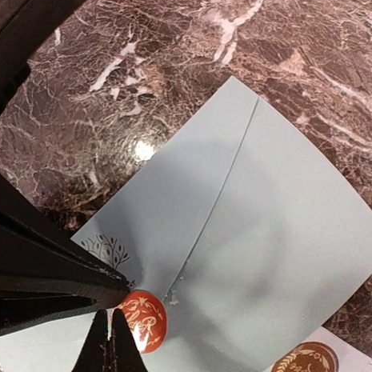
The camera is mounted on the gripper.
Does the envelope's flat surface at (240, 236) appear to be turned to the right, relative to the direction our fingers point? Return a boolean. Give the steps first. Normal (right, down, forward): (-0.16, -0.16, -0.97)
Fingers: (-0.25, -0.45, 0.86)
Result: False
